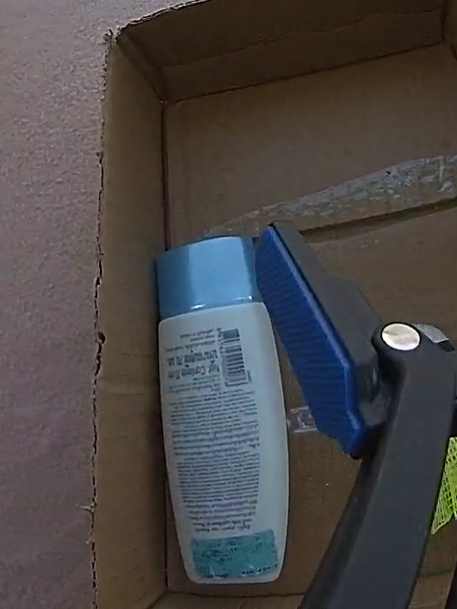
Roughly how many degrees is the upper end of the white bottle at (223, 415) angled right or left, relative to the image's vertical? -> left by 6 degrees
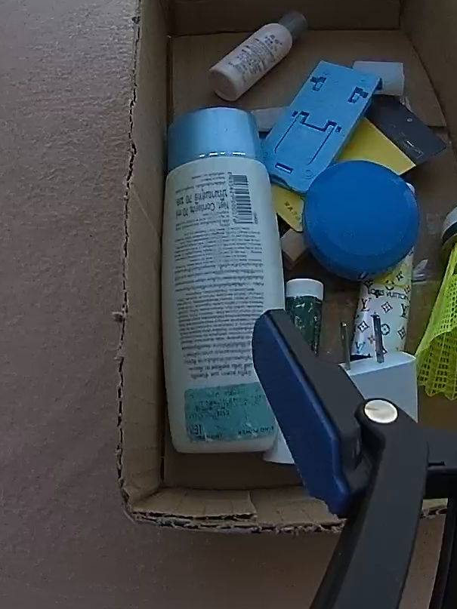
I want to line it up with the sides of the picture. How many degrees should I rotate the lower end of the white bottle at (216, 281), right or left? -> turn it right by 1 degree
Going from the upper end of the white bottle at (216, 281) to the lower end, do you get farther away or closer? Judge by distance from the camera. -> closer
